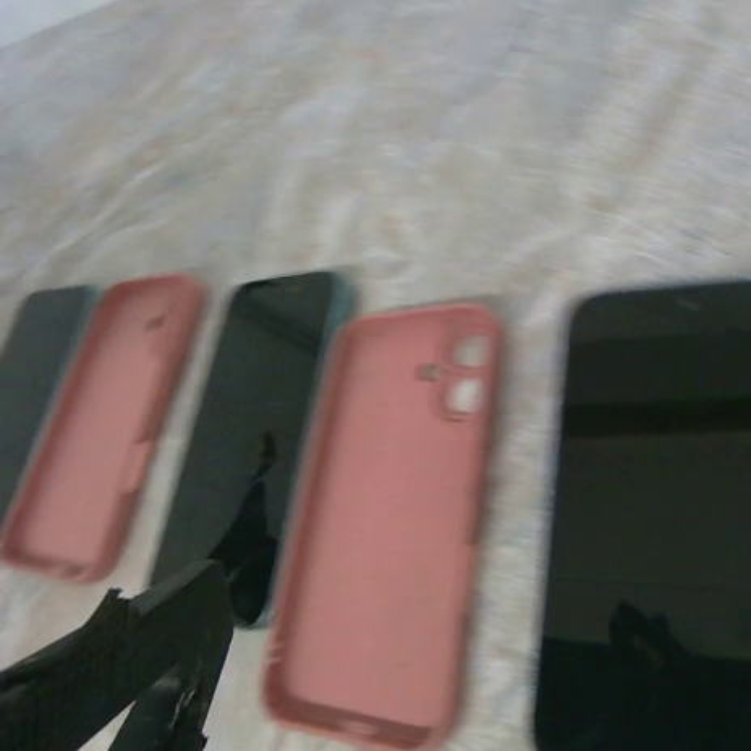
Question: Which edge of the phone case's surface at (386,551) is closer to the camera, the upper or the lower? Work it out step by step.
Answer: Normal (right, down, forward): [-0.56, -0.35, -0.75]
Result: lower

